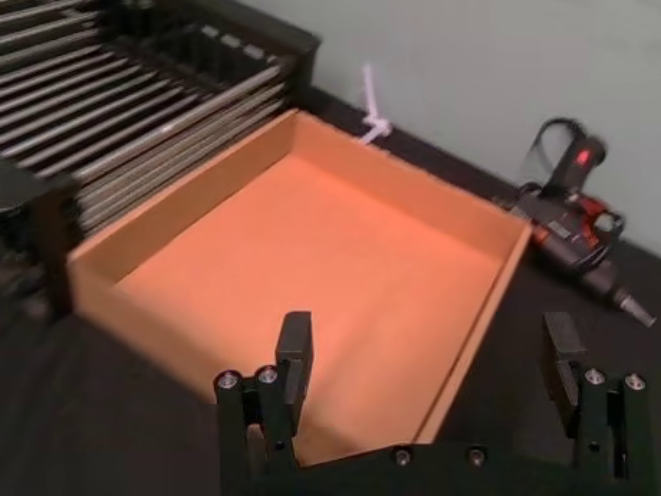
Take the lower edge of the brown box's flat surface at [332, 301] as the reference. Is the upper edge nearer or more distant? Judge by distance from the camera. More distant
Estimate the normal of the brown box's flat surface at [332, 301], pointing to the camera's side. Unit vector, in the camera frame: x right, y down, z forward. x=0.14, y=-0.70, z=-0.70
